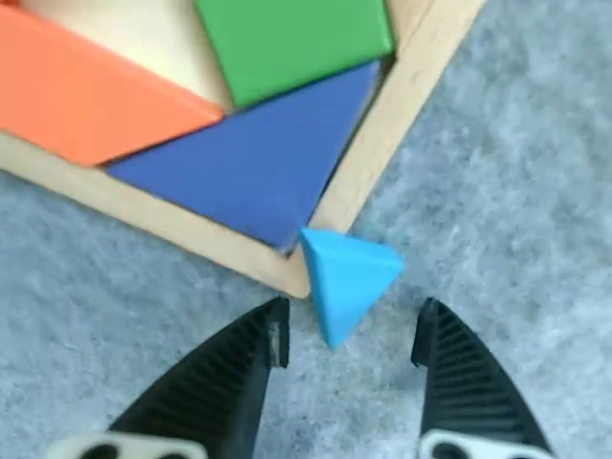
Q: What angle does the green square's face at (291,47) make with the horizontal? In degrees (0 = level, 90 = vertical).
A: 1 deg
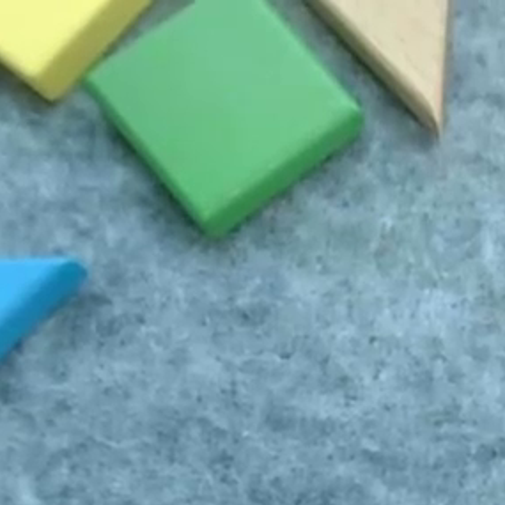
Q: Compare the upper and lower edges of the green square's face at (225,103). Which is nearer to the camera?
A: Lower
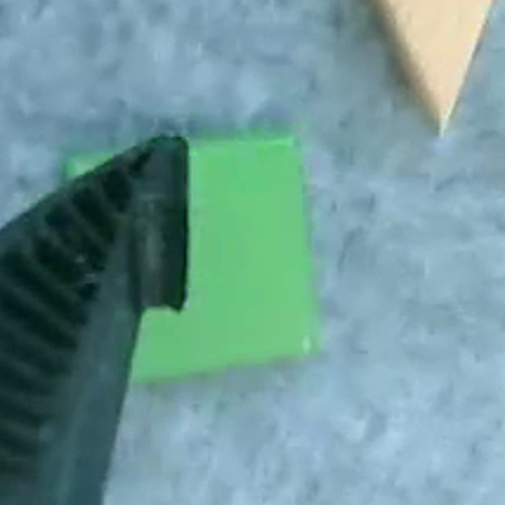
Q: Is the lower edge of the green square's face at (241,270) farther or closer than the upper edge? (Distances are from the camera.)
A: Farther
